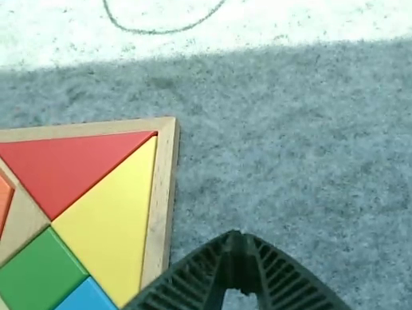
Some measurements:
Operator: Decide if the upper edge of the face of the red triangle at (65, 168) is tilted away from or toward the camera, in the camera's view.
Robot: Away
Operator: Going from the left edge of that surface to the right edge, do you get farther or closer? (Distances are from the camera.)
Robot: Closer
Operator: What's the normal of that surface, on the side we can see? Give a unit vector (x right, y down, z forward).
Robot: [-0.23, -0.49, -0.84]
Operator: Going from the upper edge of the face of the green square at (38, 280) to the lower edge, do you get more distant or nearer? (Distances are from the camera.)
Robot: Nearer
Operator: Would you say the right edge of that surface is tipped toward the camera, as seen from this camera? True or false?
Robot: True
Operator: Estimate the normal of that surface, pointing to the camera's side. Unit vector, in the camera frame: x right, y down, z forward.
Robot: [-0.21, -0.46, -0.86]
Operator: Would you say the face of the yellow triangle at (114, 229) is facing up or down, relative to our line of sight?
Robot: Up
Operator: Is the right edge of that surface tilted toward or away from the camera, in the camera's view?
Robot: Toward
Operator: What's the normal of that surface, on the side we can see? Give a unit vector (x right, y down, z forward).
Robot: [-0.21, -0.48, -0.85]
